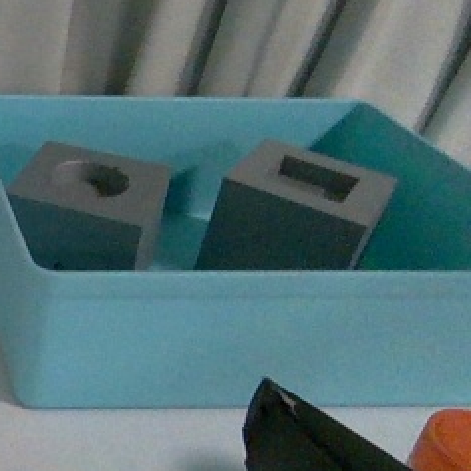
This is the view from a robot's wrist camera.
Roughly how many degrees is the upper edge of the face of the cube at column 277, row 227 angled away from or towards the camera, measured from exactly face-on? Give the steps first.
Normal (right, down, forward): (-0.34, 0.36, -0.87)
Result: Towards by 22 degrees
